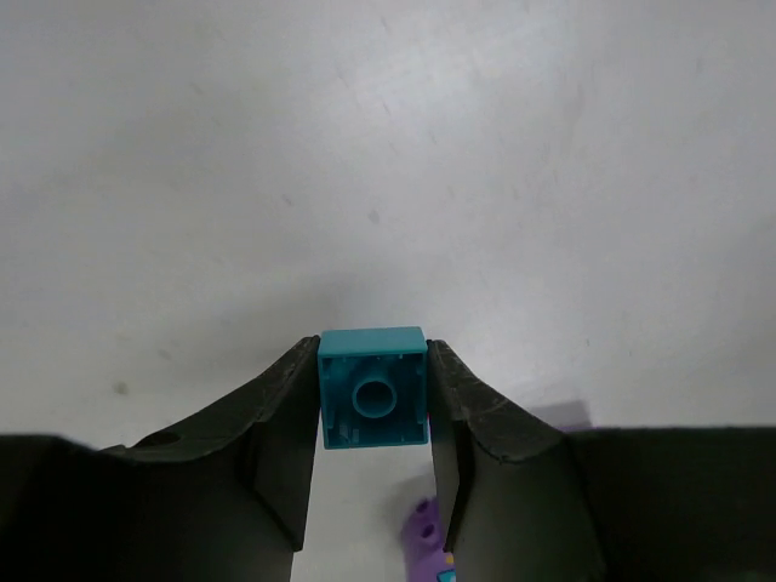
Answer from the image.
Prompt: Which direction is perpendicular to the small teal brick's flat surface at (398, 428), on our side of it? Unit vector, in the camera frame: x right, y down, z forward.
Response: (0.07, 0.21, -0.98)

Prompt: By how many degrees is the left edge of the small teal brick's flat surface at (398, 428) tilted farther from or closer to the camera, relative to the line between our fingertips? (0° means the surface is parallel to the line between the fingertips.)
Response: 5° closer

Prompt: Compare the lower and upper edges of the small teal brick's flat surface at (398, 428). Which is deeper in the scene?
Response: lower

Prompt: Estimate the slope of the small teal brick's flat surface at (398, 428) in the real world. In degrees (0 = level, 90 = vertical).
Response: 2°

